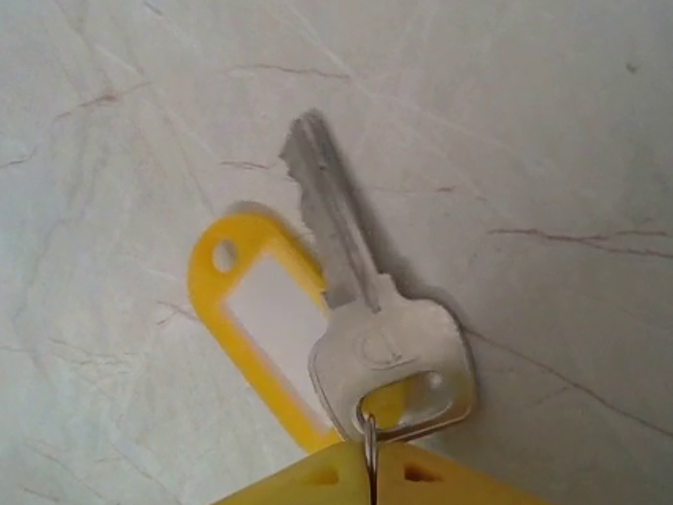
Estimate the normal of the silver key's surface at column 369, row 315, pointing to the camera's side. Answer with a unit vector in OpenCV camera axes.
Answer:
(-0.48, 0.07, -0.88)
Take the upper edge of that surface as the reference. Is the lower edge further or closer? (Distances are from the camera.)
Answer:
further
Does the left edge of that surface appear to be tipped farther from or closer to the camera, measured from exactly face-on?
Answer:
farther
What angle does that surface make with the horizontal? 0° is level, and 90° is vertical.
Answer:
13°
